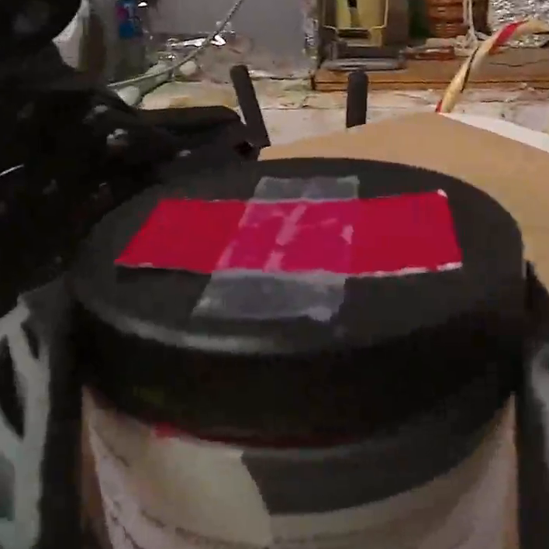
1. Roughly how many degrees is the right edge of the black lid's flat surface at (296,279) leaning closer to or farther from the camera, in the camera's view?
5° closer
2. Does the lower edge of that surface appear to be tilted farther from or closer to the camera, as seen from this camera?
closer
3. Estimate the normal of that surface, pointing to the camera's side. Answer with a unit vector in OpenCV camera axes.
(-0.06, -0.85, -0.52)
